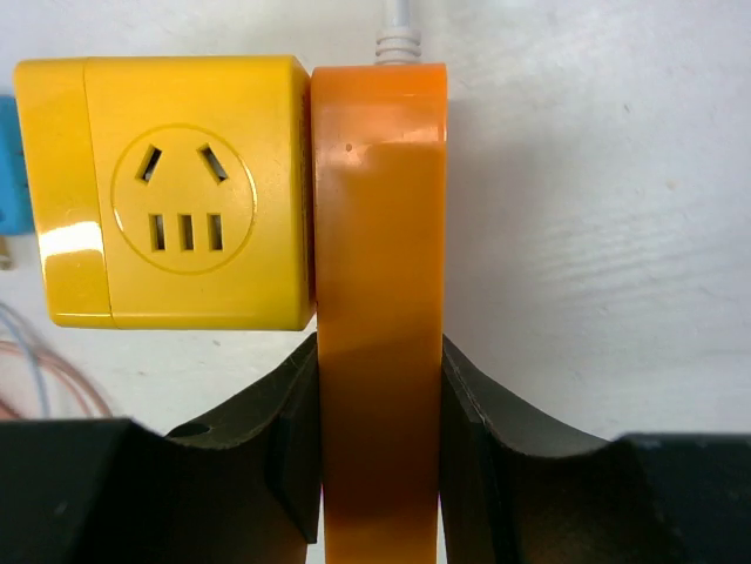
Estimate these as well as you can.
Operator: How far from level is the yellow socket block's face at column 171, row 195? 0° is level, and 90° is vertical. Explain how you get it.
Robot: Normal (right, down, forward): [-0.04, 0.18, -0.98]
Up: [-0.25, 0.28, -0.93]
Result: 14 degrees
